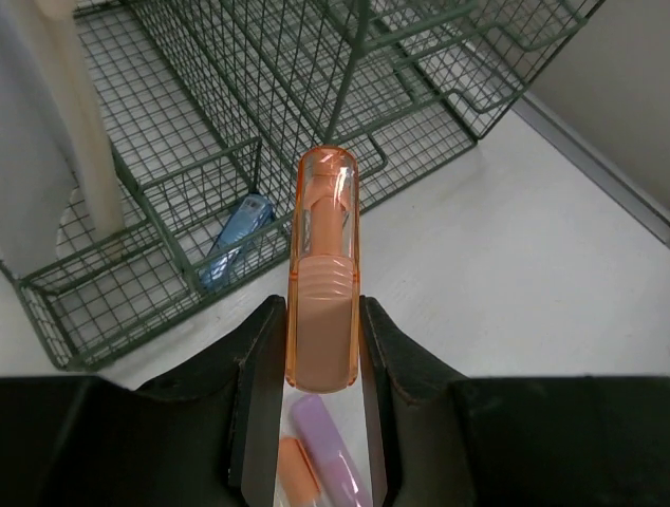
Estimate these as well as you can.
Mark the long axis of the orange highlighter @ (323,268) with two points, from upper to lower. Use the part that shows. (324,146) and (322,392)
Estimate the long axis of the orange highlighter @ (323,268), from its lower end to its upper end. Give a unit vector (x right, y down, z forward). (0.00, -1.00, 0.10)
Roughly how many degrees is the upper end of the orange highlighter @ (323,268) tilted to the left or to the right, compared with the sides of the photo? 0°.
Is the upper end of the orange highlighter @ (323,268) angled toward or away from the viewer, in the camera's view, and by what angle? 4° away.
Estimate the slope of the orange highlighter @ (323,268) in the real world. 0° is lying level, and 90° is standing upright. 15°.
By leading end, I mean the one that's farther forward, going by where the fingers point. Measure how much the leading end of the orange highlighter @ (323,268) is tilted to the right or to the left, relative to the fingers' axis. 1° right.
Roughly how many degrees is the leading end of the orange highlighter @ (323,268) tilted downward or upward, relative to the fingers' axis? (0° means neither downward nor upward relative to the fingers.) 34° up.
